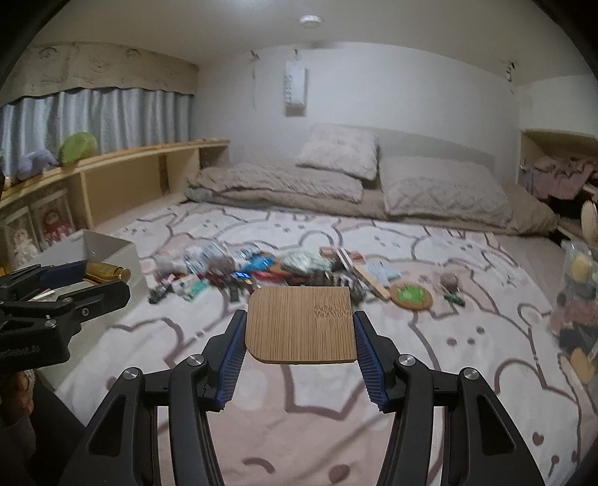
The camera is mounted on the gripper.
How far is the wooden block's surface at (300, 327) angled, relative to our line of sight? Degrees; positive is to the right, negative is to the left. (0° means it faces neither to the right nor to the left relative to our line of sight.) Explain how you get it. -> Normal (right, down, forward): [0.04, -0.66, -0.75]
Result: 3
